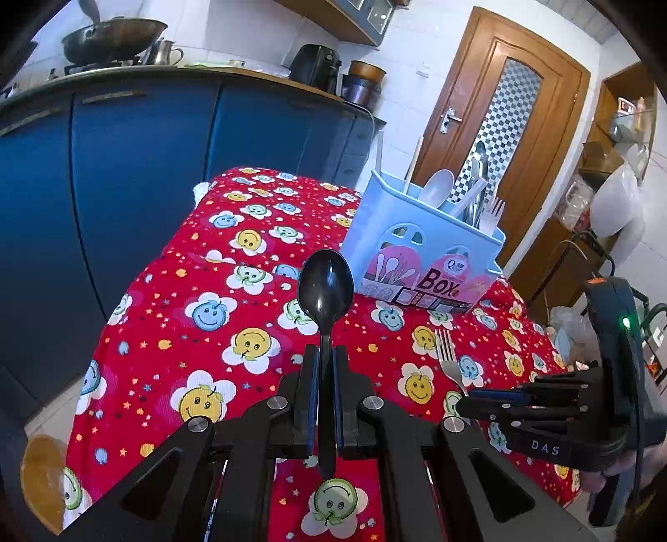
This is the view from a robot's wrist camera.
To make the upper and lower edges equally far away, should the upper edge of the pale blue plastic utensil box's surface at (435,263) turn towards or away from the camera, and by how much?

Turn it away from the camera by 41 degrees.

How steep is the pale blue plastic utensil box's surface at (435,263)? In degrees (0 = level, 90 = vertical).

90 degrees.

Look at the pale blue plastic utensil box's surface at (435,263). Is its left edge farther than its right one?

No.

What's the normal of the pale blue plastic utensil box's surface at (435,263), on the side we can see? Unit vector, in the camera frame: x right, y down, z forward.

x=0.10, y=0.62, z=-0.78

